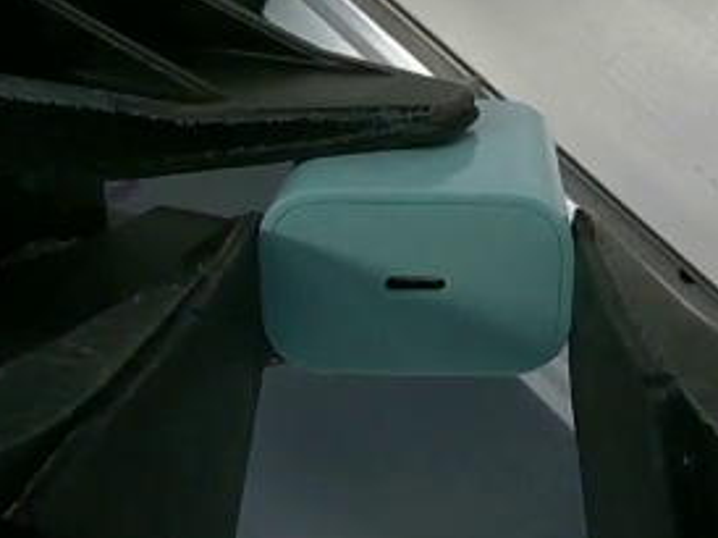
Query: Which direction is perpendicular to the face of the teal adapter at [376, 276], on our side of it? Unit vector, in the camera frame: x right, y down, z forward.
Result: x=-0.16, y=0.45, z=-0.88
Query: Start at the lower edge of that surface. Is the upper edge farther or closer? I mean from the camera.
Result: closer
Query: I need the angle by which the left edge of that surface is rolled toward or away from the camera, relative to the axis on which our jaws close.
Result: away from the camera by 4°
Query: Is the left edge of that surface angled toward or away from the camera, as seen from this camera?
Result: away from the camera
